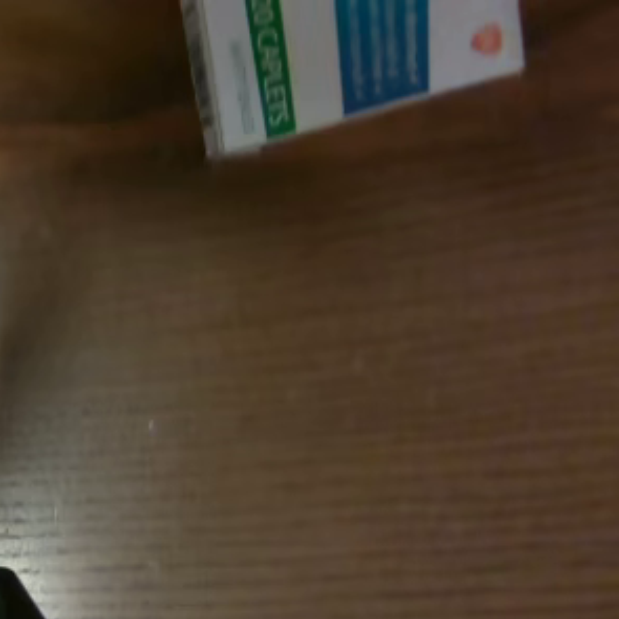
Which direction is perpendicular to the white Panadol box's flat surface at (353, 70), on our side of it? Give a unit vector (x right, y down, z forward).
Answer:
x=0.28, y=0.35, z=-0.90
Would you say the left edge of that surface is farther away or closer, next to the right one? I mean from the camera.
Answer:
Closer
